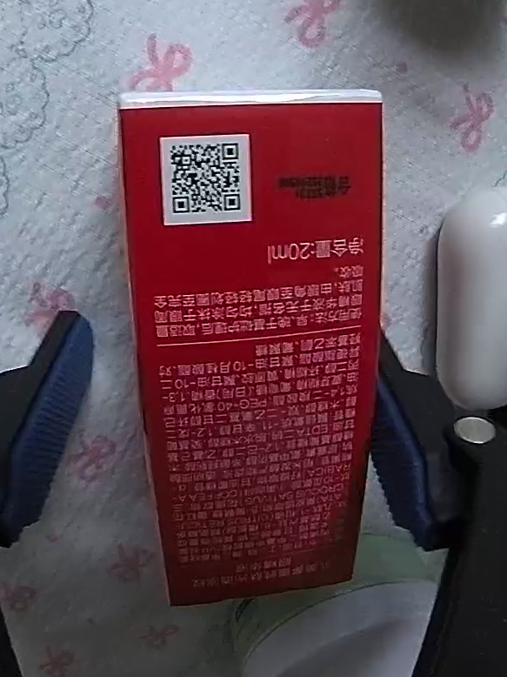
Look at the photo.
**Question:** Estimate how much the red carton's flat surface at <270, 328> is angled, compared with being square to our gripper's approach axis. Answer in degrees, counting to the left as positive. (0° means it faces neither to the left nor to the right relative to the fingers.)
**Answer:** -5

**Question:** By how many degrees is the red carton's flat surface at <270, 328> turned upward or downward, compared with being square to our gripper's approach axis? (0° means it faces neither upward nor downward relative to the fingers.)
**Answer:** 8 degrees upward.

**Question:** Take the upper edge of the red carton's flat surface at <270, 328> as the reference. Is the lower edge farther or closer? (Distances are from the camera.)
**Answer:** Farther.

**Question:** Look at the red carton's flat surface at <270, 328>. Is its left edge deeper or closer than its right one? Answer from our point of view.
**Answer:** Closer.

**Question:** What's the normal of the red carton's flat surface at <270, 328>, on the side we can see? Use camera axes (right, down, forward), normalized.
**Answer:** (0.15, 0.39, -0.91)

